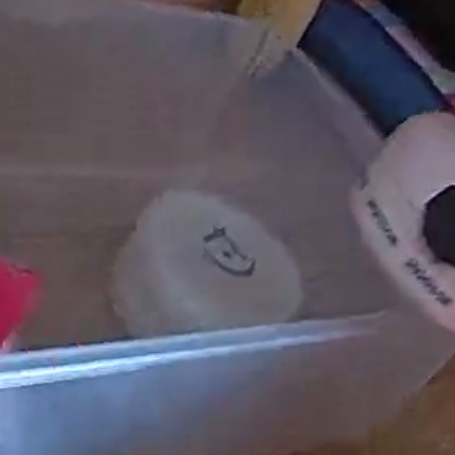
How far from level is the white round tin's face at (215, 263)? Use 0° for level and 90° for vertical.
3°
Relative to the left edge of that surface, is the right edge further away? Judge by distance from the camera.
yep
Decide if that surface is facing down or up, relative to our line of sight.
up
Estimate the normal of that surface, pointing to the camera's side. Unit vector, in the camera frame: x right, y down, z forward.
x=0.50, y=-0.68, z=-0.54
